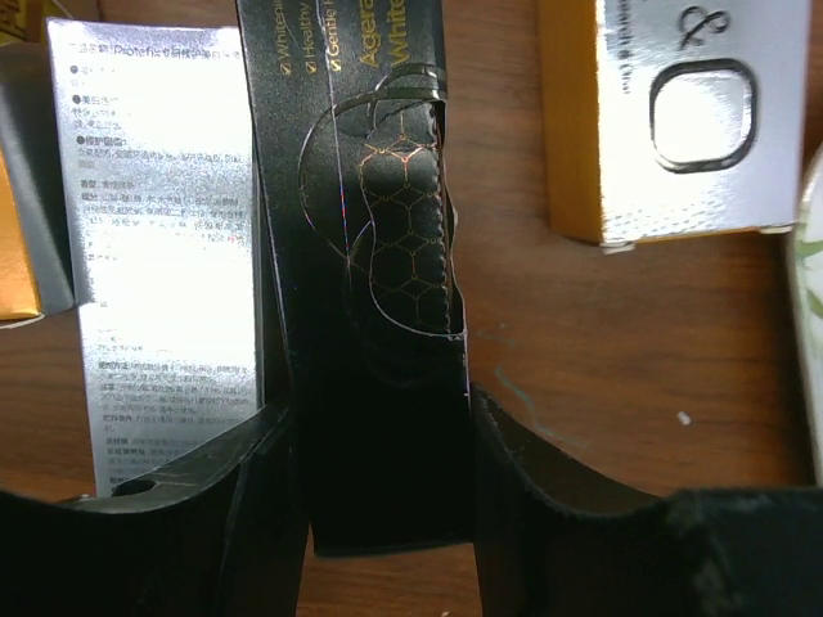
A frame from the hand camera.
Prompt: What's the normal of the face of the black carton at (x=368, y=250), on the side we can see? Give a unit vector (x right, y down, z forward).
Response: [0.00, 0.15, -0.99]

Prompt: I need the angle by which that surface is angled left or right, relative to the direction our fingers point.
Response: 0°

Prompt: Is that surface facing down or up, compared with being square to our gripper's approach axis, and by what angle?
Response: up by 39°

